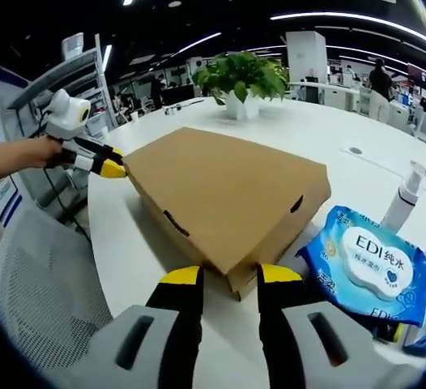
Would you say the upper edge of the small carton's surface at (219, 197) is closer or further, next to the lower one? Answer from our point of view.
Further
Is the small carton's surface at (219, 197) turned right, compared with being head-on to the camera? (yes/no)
No
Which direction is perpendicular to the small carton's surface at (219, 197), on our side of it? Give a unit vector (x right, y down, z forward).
x=-0.21, y=-0.74, z=-0.63
